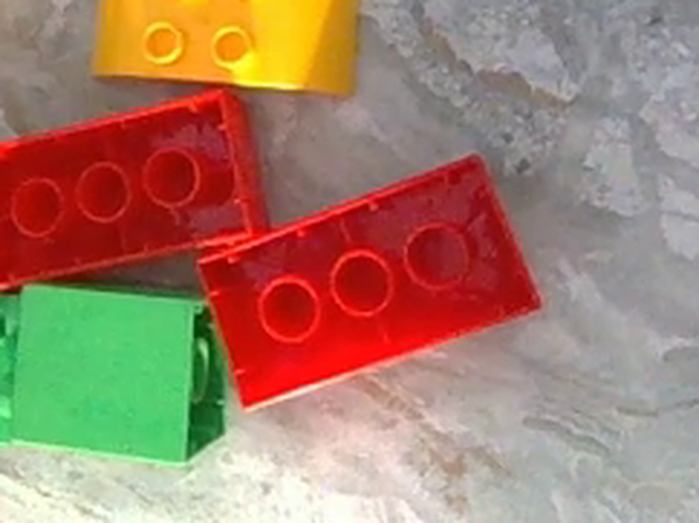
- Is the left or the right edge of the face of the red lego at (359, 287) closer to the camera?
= right
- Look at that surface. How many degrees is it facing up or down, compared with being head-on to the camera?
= 2° up
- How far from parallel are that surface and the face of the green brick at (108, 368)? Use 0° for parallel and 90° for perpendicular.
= 6°
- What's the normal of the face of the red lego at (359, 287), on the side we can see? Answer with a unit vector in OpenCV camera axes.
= [-0.15, -0.05, -0.99]
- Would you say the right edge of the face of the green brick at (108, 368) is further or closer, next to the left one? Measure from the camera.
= closer
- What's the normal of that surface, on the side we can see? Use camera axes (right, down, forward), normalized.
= [-0.13, 0.05, -0.99]
